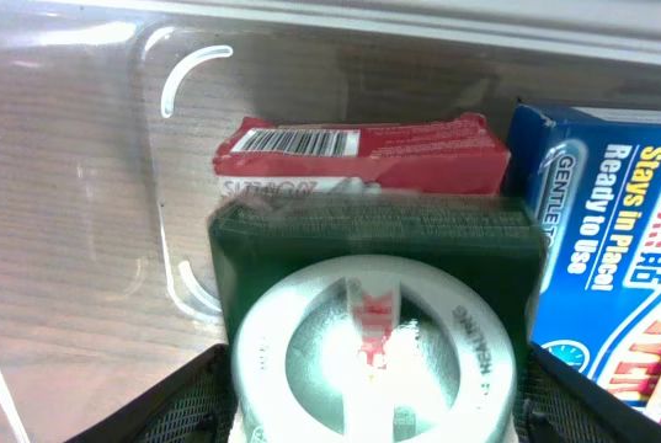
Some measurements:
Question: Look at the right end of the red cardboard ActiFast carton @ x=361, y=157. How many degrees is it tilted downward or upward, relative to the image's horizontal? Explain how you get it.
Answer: Ends: right x=509, y=155; left x=213, y=159
Result: up by 1°

